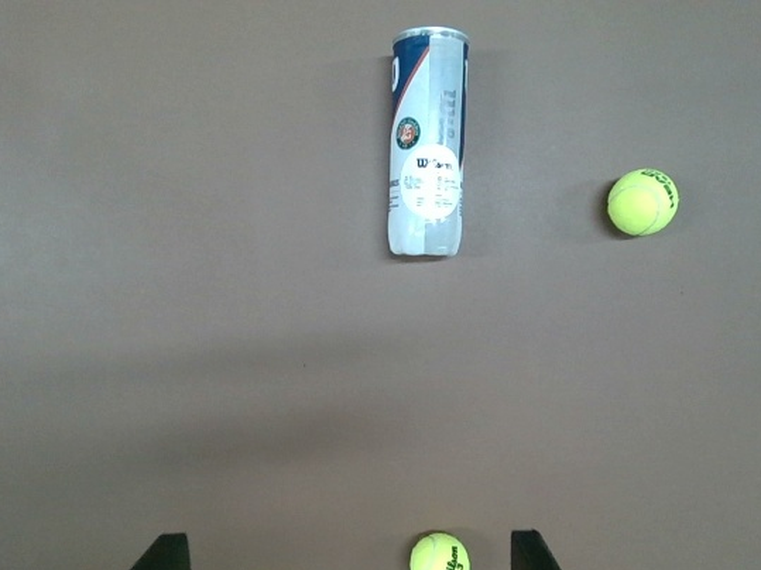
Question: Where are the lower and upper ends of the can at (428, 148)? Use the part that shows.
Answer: (426, 255) and (431, 27)

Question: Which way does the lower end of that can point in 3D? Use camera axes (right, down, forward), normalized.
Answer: [-0.02, 1.00, -0.02]

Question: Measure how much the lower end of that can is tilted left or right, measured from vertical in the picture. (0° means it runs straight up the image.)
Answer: 1 degree left

